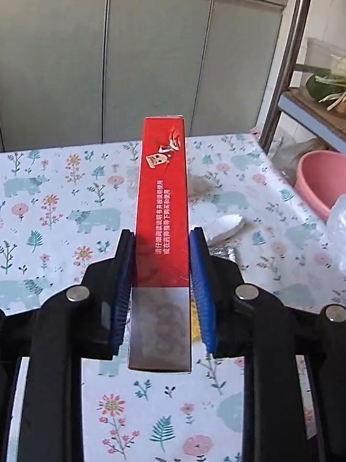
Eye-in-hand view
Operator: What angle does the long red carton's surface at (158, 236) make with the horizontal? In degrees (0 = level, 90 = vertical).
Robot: 16 degrees
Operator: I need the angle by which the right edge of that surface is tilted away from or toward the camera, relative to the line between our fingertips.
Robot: Toward the camera by 3 degrees
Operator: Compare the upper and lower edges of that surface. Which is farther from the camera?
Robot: The upper edge
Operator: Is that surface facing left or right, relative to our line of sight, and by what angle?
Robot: Left by 4 degrees
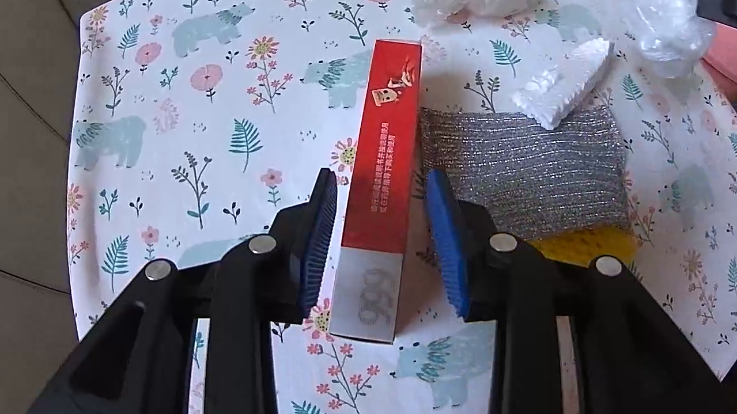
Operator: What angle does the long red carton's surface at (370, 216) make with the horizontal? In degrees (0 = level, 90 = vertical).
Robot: 1 degree
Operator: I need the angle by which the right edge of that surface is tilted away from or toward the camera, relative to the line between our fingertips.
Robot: Away from the camera by 1 degree
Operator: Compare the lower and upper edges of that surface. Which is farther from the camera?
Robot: The upper edge
